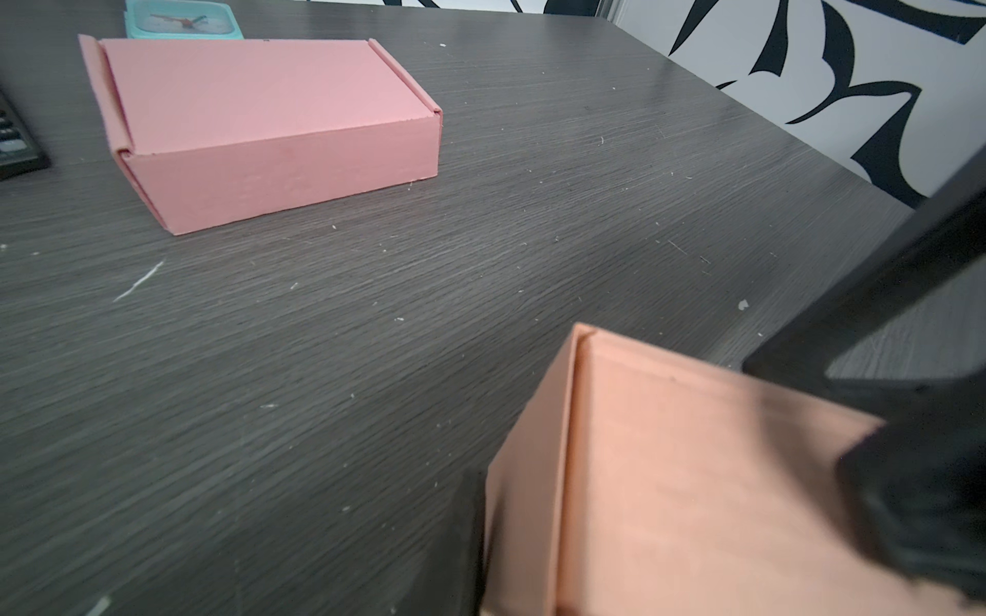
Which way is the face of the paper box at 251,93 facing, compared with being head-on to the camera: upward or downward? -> Upward.
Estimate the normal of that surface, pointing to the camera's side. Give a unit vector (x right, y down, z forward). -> (0.21, -0.58, -0.79)
